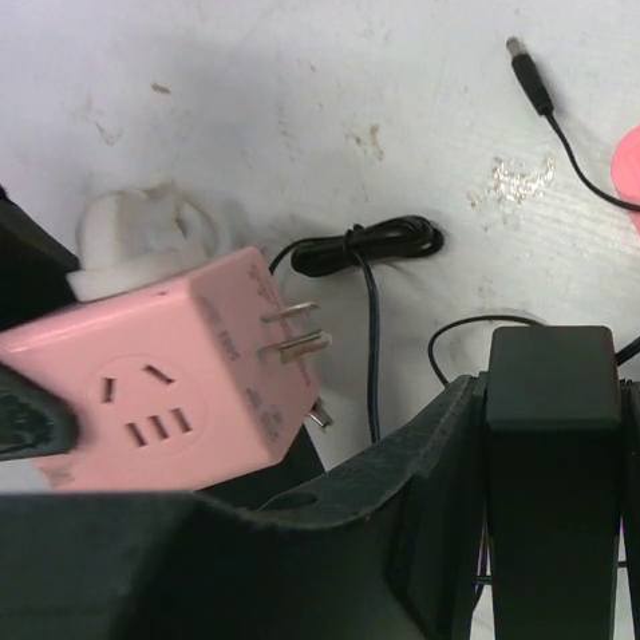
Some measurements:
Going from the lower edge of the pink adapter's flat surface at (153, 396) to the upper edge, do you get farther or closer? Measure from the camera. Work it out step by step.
Normal (right, down, forward): [-0.19, 0.29, -0.94]
Result: closer
